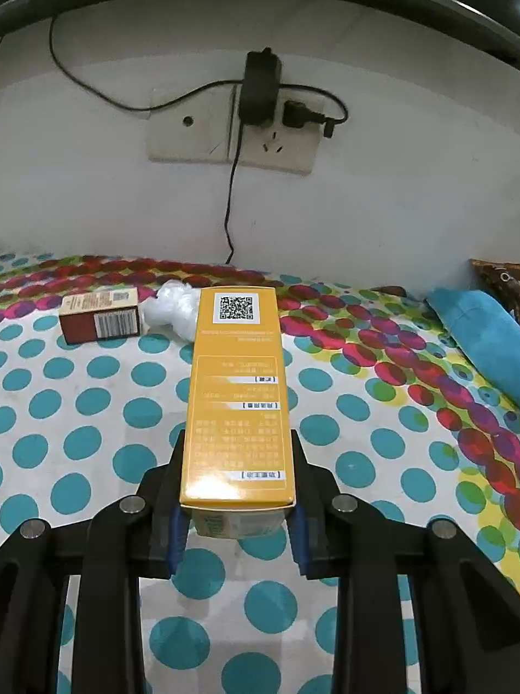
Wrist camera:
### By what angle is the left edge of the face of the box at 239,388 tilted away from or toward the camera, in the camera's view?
1° toward

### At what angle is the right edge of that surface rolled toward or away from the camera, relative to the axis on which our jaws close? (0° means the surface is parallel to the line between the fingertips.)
1° away

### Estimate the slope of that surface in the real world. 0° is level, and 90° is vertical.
14°

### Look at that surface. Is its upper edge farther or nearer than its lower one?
farther

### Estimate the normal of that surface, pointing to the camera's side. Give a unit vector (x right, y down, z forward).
x=0.07, y=-0.63, z=-0.77

